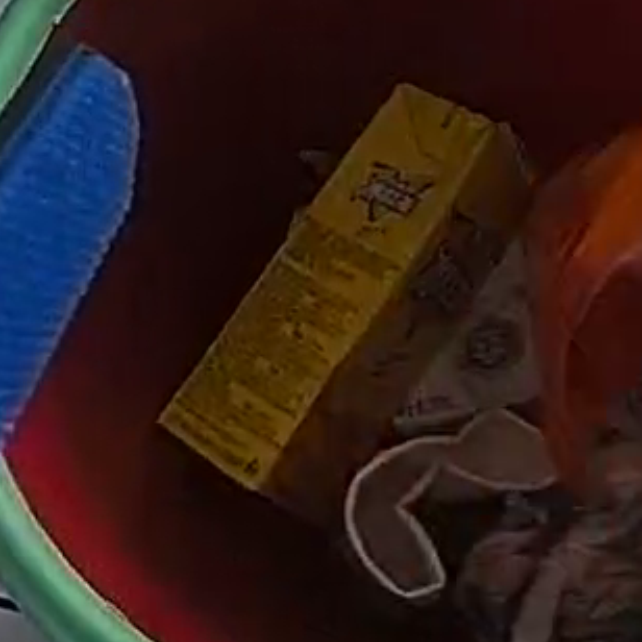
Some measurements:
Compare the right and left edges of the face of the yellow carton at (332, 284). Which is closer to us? Right.
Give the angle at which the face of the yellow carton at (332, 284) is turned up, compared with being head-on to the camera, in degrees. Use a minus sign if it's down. 22
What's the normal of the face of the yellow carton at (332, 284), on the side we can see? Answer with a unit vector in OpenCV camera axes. (-0.29, -0.33, -0.90)
